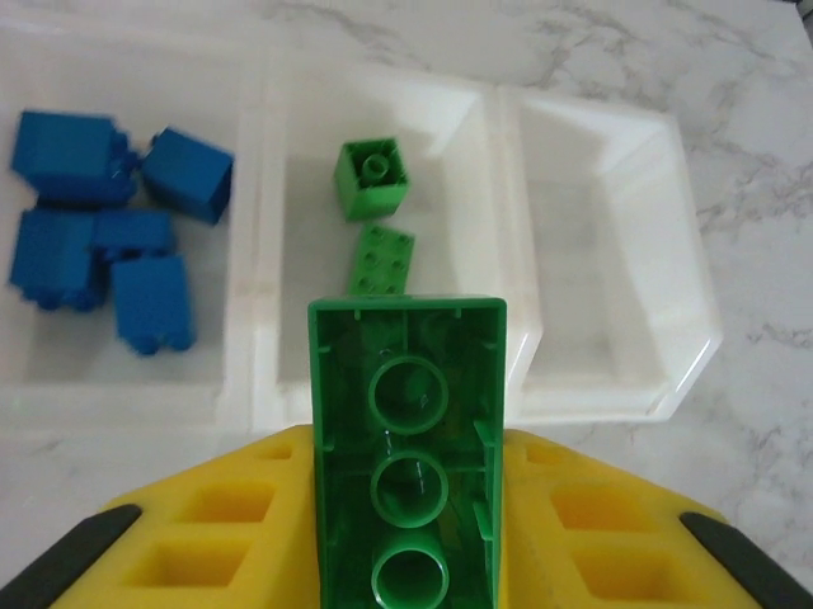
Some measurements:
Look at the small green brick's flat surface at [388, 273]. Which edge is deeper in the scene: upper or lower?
Upper

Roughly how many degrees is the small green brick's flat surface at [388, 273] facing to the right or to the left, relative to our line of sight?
13° right

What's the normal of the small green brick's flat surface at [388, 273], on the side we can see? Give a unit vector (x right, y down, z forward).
[0.23, -0.33, -0.91]

